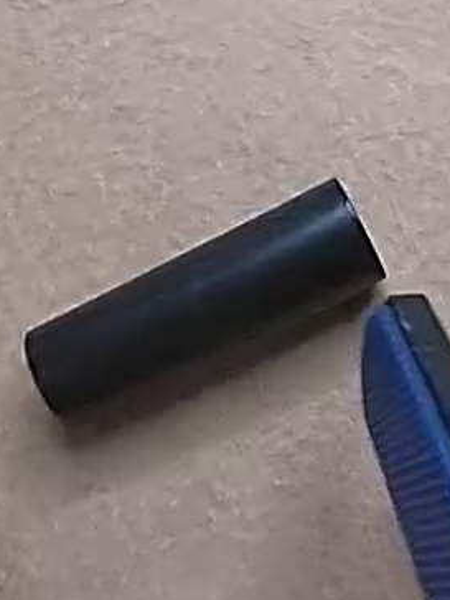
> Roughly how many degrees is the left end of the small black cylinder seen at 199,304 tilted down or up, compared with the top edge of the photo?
Down by 24°.
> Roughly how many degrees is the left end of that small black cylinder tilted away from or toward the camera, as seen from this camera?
Away from the camera by 8°.
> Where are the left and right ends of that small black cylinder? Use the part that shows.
32,376 and 363,226
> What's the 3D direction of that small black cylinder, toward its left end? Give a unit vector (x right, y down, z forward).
[-0.90, 0.41, 0.11]
